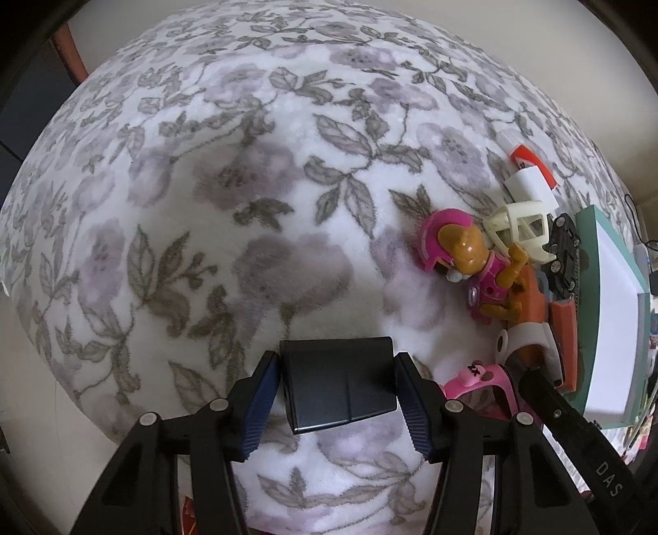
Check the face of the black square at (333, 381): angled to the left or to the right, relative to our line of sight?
To the right
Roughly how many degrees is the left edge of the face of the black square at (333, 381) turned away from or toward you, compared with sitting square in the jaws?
11° toward me
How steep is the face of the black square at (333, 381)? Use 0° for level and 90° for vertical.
9°
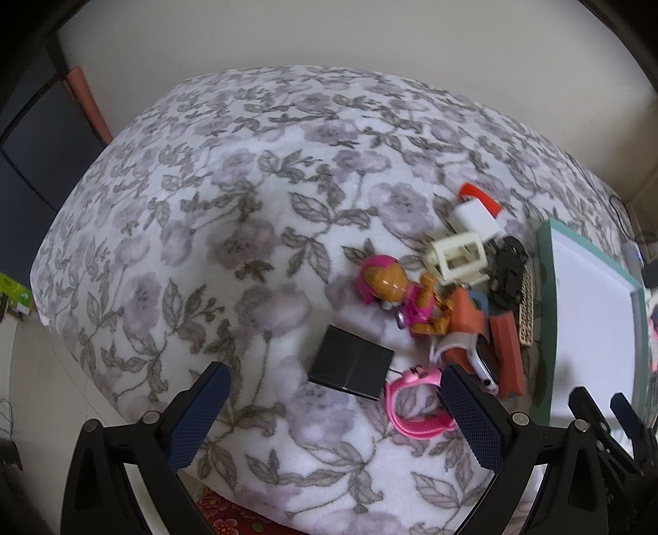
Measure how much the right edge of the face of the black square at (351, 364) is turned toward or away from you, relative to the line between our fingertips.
1° away from me
